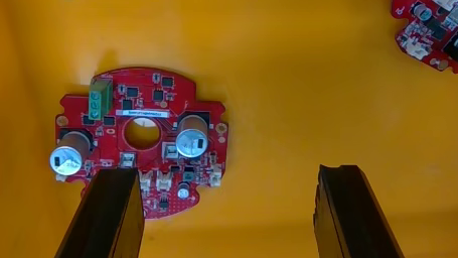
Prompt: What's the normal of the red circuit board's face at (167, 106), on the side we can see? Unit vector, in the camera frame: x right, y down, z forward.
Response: [0.04, 0.52, -0.85]

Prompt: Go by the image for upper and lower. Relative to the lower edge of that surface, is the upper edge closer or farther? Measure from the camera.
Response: closer

